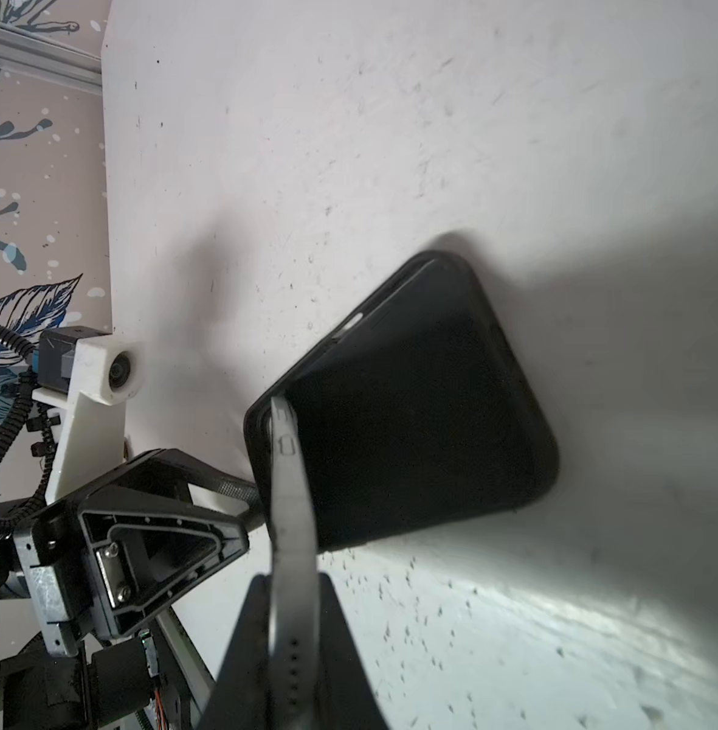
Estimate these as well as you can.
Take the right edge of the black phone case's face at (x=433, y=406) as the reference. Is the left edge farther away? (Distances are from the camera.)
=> yep
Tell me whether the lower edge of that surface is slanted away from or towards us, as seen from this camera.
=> away from us
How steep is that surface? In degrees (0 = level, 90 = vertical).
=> 4 deg
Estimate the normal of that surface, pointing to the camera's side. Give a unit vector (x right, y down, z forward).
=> x=-0.70, y=0.07, z=-0.71
